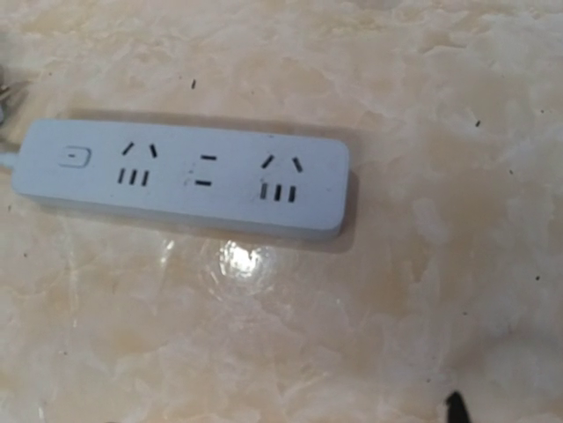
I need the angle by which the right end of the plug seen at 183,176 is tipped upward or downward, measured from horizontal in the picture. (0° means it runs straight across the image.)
downward by 8°
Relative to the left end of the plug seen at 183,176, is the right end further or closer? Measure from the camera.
closer
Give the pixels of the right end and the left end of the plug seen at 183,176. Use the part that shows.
345,199 and 14,155
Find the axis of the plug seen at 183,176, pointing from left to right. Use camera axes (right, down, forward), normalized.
[0.98, 0.14, -0.14]
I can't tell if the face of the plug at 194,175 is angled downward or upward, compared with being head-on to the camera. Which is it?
upward
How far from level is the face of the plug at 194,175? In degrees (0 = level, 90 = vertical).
0°
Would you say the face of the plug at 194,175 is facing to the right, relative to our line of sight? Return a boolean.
false
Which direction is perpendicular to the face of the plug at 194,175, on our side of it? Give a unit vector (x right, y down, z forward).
[-0.10, -0.28, -0.95]
